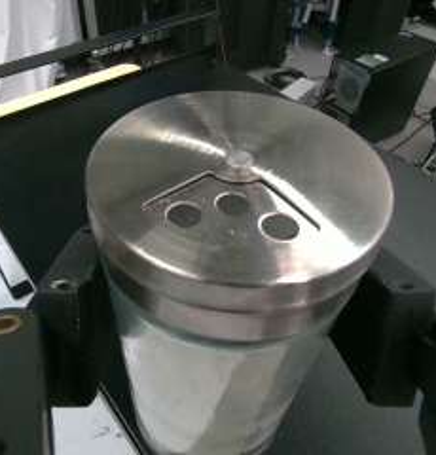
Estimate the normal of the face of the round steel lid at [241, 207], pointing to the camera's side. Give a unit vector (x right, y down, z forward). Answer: [0.08, -0.67, -0.74]
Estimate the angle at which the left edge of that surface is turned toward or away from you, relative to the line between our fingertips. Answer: 0°
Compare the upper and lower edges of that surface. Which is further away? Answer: The upper edge
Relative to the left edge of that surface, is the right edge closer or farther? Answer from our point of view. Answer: Farther
